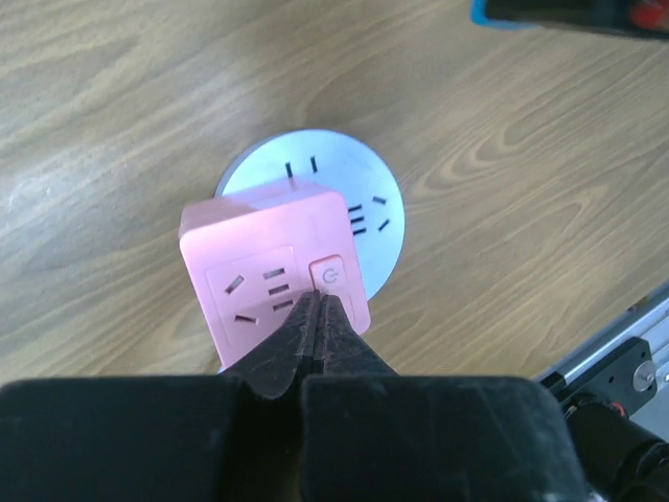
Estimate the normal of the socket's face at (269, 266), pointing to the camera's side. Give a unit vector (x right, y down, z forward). x=0.32, y=0.24, z=-0.92
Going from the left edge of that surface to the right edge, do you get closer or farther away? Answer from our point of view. Farther away
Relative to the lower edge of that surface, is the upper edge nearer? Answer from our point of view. Yes
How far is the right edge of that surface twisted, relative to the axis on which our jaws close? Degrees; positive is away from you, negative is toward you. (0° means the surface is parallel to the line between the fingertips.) 19
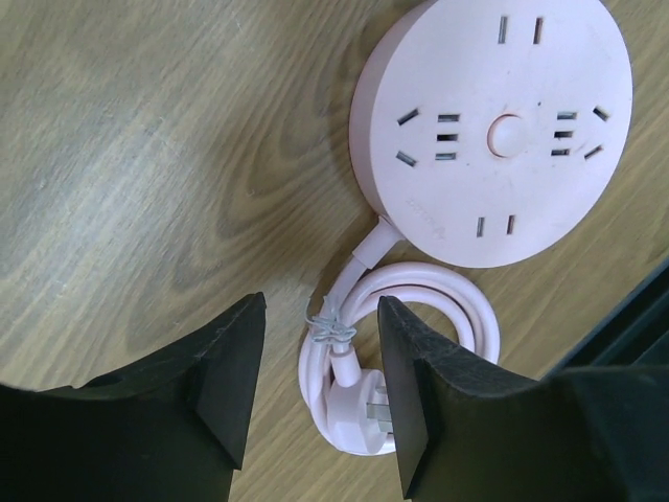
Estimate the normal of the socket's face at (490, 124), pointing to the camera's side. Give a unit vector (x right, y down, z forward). x=0.17, y=0.34, z=-0.93
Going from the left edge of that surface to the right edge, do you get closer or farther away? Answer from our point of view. Farther away
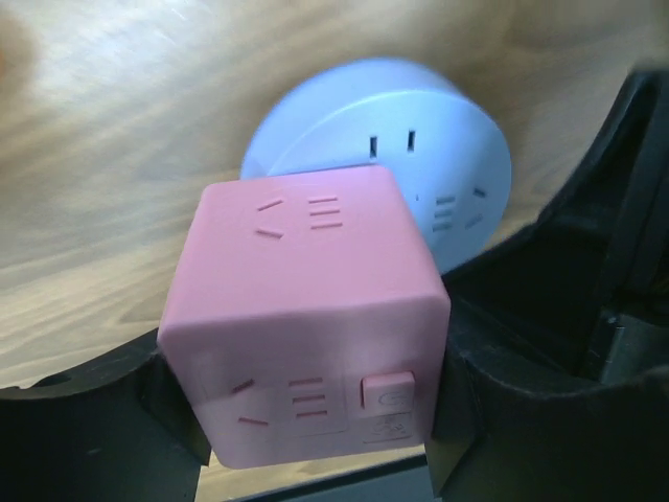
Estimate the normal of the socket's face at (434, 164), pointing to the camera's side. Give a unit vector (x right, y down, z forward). x=0.15, y=0.52, z=-0.84
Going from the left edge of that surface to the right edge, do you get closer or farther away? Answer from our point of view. Farther away
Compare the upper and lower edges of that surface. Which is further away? The lower edge
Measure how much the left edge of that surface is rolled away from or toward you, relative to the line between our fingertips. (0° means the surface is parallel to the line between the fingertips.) 9 degrees toward me
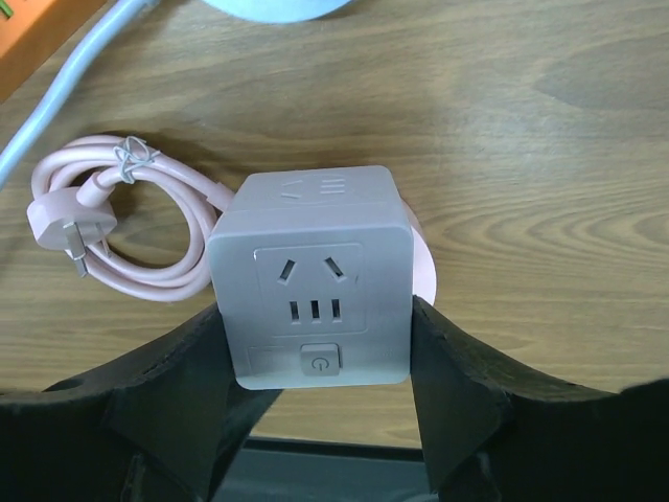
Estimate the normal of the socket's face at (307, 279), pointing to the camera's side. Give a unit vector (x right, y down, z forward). x=-0.02, y=0.47, z=-0.88
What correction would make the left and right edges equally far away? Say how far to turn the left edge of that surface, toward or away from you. Turn it 5 degrees toward me
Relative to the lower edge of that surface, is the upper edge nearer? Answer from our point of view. Yes
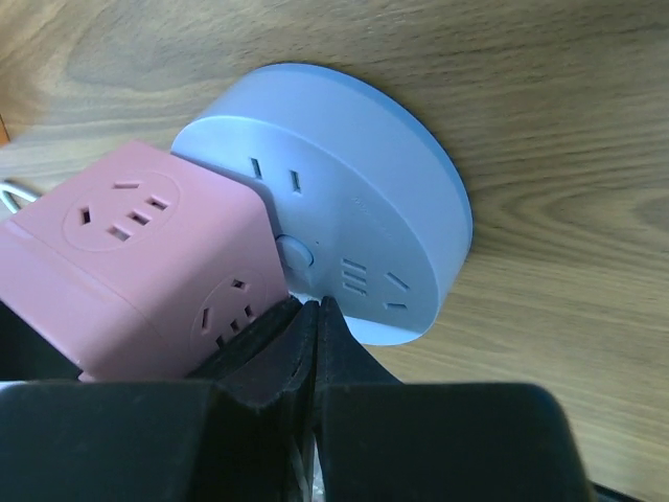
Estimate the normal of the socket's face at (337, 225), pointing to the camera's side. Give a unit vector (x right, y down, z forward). x=-0.49, y=0.65, z=-0.58
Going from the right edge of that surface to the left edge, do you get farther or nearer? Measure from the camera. Farther
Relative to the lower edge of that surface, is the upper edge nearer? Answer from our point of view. Yes
